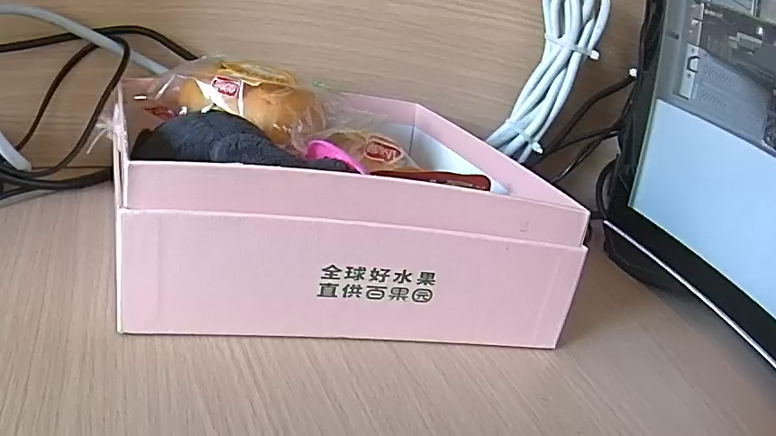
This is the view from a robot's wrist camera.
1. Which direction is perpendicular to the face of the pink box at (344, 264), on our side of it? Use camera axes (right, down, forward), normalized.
(0.32, 0.41, -0.85)
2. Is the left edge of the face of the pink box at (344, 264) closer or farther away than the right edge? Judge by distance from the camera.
closer
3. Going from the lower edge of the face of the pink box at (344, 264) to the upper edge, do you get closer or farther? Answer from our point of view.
closer
